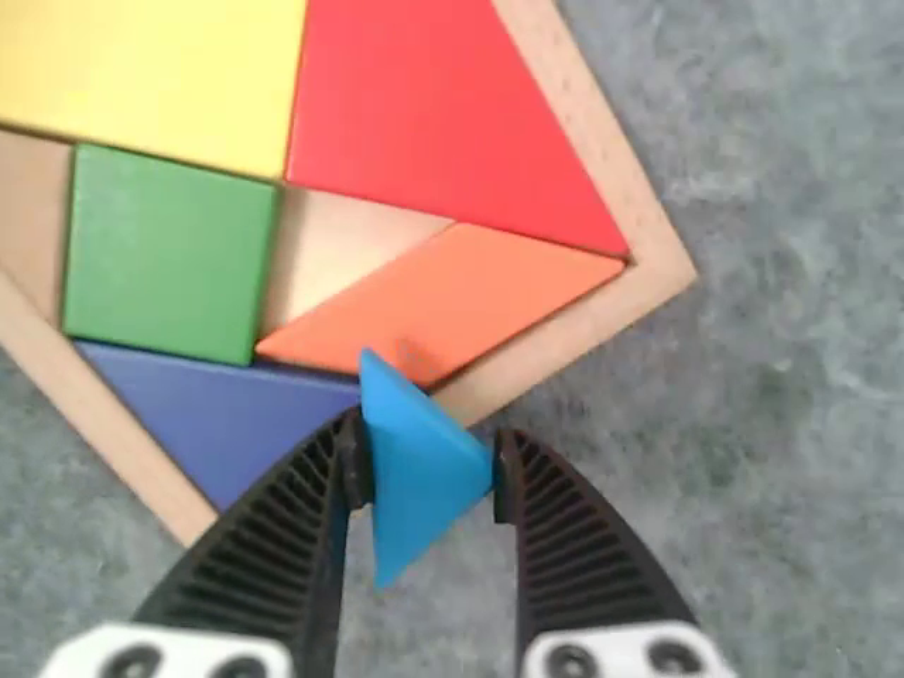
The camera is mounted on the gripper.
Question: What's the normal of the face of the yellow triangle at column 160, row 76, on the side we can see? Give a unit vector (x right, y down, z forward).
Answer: (0.06, 0.25, -0.97)

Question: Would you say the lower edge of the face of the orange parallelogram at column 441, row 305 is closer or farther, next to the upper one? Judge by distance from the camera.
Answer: farther

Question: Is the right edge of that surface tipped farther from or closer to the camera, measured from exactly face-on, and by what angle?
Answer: 2° farther from the camera

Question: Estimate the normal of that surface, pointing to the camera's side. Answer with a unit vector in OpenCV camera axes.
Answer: (0.04, 0.24, -0.97)

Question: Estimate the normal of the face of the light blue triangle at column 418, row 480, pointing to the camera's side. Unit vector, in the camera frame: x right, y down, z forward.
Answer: (-0.24, 0.30, -0.92)

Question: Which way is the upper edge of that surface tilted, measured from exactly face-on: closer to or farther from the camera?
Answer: closer to the camera

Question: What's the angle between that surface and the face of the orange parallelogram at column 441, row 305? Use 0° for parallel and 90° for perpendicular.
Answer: 17°

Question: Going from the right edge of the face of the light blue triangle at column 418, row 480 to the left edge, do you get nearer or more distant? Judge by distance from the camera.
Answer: more distant

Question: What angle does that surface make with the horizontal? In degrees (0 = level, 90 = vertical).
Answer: 18°

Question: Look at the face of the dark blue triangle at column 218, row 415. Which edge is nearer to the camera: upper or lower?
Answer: the upper edge

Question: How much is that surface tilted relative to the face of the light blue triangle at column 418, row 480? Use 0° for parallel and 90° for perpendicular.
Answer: 18°

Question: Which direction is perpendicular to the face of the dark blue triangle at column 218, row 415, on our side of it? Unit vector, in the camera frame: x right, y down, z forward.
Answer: (0.07, 0.24, -0.97)

